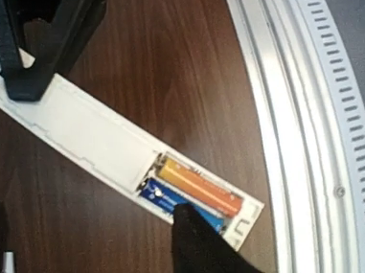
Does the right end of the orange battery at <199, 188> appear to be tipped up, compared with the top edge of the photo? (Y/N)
N
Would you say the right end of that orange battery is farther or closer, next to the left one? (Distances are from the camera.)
Farther.
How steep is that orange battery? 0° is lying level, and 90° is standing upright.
12°.
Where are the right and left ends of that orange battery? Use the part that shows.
<239, 210> and <160, 164>
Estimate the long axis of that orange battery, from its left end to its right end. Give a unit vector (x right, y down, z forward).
x=0.85, y=0.51, z=0.10
